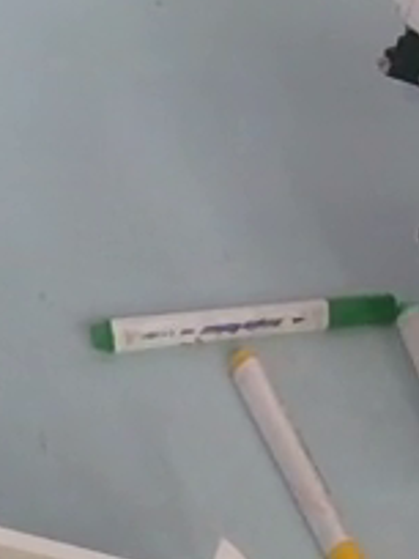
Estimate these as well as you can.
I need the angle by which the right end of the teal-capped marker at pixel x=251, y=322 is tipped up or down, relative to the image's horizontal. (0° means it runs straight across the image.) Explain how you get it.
Ends: right x=401, y=307; left x=91, y=339
Result: 6 deg up.
